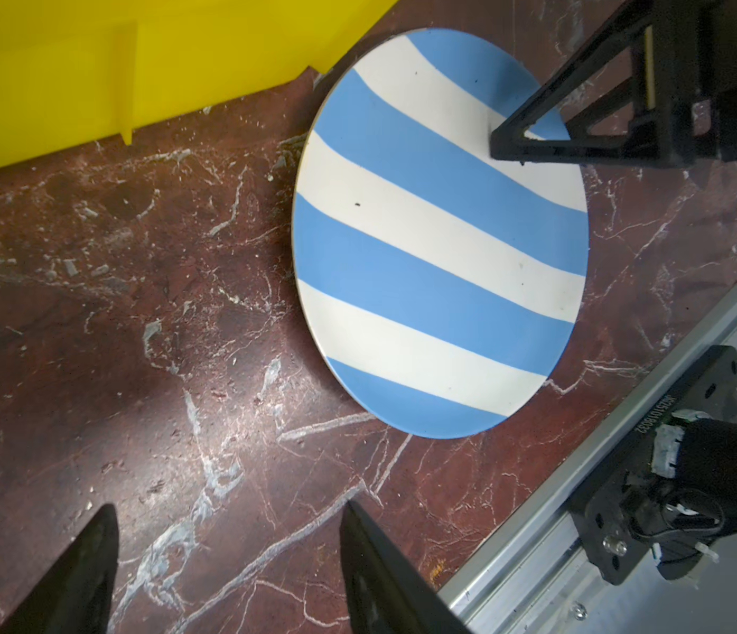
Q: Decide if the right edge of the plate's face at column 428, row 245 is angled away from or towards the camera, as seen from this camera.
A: away
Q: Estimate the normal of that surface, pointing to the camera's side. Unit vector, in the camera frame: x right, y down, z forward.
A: (0.61, 0.06, -0.79)
